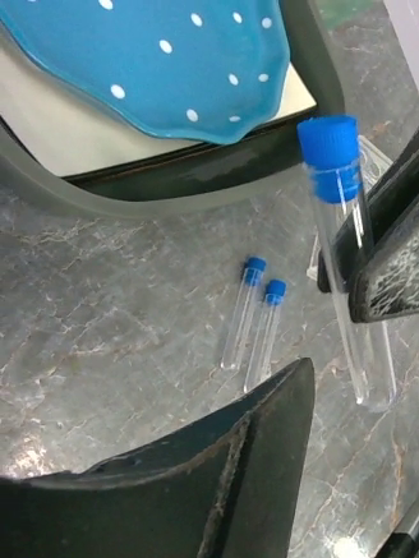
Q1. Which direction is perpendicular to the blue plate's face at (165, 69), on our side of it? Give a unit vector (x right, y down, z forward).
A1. (0.56, -0.19, -0.81)

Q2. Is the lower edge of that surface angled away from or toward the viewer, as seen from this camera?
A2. Toward.

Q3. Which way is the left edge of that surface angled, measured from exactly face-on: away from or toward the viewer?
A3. Toward.

